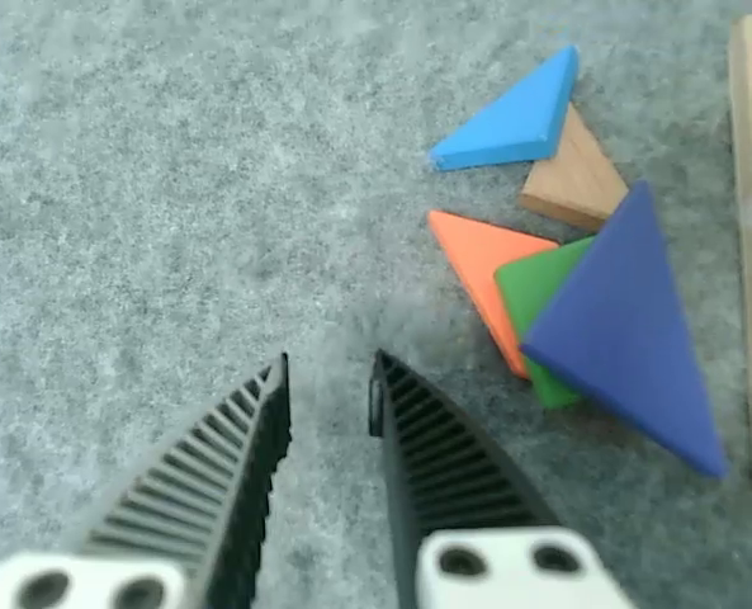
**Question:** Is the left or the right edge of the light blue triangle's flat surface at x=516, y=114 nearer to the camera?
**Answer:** The right edge

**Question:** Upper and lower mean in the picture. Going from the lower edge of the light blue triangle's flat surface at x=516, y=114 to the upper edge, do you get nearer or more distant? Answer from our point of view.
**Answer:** More distant

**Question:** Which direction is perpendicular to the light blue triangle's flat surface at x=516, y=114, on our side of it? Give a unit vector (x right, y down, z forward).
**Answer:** x=-0.47, y=-0.46, z=-0.76

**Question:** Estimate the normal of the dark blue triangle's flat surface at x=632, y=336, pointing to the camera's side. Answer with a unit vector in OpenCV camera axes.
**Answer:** x=-0.10, y=-0.21, z=-0.97

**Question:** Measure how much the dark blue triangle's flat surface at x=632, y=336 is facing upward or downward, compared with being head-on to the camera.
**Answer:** Upward by 10 degrees

